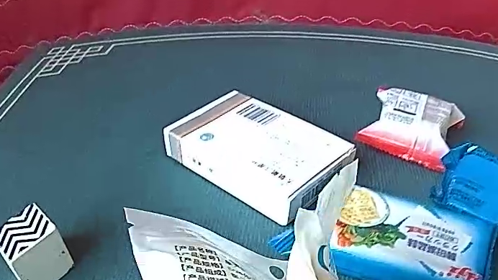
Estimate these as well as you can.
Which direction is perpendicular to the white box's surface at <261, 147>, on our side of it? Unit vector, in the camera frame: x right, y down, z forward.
(-0.04, -0.82, -0.58)
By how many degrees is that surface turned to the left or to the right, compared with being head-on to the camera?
left by 2 degrees
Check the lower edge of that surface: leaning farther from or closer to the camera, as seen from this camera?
closer
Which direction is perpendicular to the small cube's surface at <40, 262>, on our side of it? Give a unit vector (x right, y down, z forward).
(0.70, 0.38, -0.60)
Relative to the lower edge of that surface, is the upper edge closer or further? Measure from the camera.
closer
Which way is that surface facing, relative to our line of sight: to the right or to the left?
right
